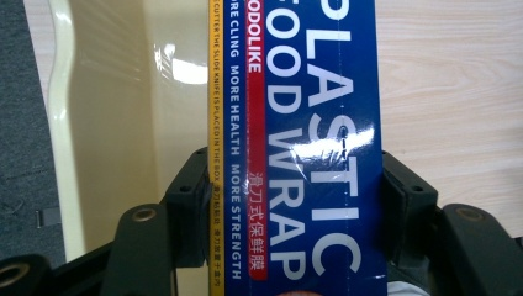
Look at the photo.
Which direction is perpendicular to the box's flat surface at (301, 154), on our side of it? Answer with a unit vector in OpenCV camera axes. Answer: (0.06, -0.08, -1.00)
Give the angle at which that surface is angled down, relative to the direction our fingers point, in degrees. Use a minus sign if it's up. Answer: -22
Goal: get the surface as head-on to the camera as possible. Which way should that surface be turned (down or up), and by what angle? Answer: Turn it down by 3°
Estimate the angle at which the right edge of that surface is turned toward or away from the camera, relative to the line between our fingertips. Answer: Away by 3°
